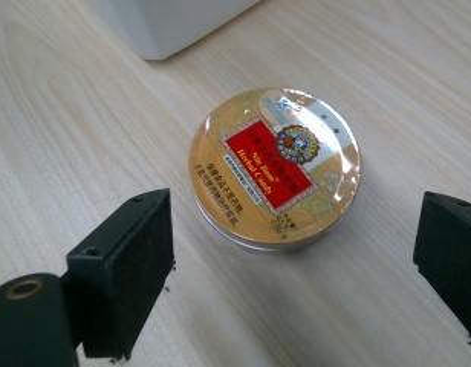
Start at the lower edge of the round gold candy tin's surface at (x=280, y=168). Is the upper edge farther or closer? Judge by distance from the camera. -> Farther
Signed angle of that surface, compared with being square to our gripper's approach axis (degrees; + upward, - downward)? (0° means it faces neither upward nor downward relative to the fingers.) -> 39
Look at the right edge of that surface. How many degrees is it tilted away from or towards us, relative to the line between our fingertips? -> 0°
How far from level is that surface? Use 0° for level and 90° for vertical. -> 1°
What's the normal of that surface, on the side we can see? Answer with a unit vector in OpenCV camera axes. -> [-0.07, -0.36, -0.93]
